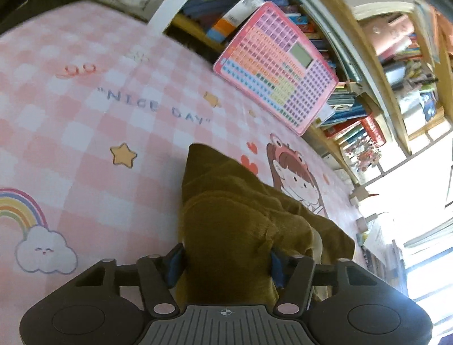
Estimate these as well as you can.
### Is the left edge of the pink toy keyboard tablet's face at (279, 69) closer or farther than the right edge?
Closer

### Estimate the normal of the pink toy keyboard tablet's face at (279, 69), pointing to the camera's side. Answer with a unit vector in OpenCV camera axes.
x=0.36, y=0.50, z=-0.79

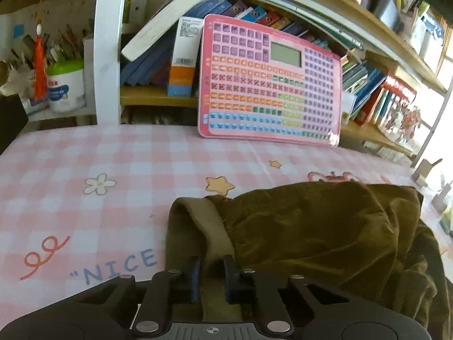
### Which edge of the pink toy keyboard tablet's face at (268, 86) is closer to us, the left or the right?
Left

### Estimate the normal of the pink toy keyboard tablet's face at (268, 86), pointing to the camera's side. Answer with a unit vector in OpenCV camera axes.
x=0.37, y=0.19, z=-0.91

